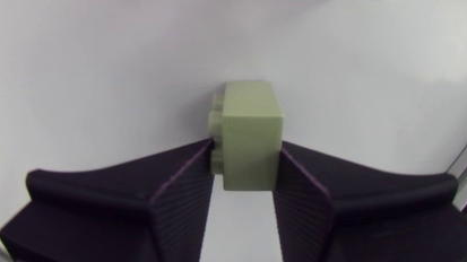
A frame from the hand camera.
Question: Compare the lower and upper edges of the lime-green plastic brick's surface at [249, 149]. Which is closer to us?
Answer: Upper.

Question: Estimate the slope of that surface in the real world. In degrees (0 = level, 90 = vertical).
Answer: 7 degrees.

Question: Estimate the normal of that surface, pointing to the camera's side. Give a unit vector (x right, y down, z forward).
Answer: [-0.02, 0.50, -0.87]

